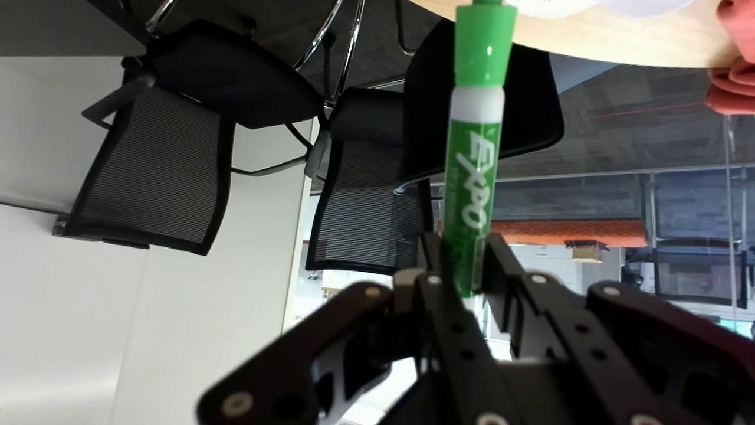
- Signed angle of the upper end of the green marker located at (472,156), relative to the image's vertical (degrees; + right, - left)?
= 5
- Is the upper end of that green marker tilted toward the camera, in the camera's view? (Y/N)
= Y
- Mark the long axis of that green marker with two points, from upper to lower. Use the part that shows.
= (486,0) and (460,297)
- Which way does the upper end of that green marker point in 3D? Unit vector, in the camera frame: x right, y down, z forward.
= x=0.00, y=-0.93, z=-0.37
